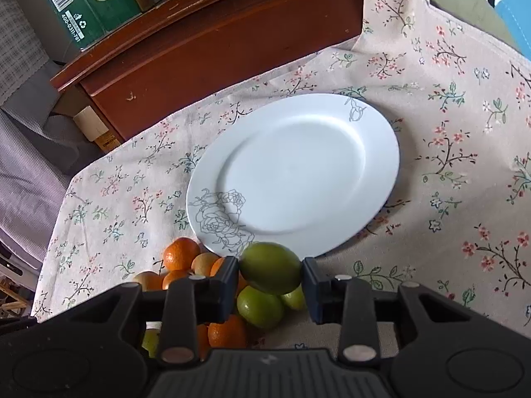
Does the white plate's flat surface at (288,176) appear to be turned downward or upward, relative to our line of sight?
up
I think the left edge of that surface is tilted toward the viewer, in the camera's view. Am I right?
nope
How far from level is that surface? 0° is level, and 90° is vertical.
0°
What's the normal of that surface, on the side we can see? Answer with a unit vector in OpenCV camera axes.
[-0.37, -0.58, -0.73]
